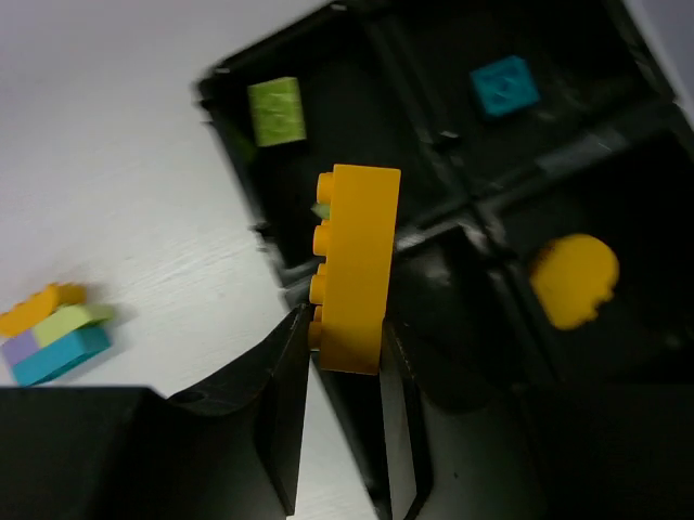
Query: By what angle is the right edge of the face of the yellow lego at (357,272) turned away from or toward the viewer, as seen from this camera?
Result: 2° toward
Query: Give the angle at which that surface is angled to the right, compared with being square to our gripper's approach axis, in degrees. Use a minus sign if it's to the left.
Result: -4
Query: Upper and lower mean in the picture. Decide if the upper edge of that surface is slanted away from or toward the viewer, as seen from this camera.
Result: Toward
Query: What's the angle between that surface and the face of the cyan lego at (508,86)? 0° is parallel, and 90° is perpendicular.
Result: 12°
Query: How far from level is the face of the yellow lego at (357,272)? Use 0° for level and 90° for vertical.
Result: 13°
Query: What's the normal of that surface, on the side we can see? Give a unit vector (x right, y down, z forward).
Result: [-0.06, 0.17, -0.98]
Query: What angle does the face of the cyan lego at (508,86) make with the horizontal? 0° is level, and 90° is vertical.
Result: 4°
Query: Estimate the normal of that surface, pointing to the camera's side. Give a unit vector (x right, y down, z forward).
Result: [-0.19, 0.01, -0.98]
